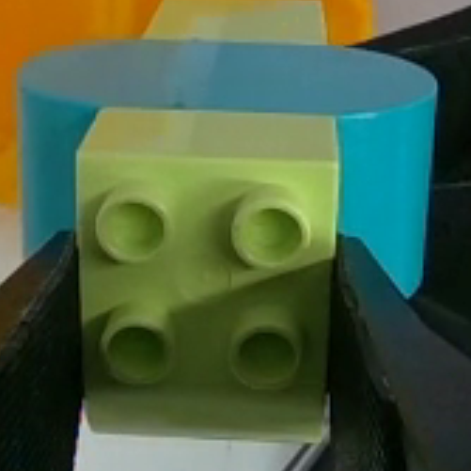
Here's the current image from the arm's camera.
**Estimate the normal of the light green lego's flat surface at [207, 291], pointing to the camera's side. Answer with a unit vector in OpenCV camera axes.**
(-0.02, 0.43, -0.90)

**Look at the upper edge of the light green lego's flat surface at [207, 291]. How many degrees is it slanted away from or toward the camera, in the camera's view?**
toward by 28°

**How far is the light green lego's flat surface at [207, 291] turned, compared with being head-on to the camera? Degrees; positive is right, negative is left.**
-3

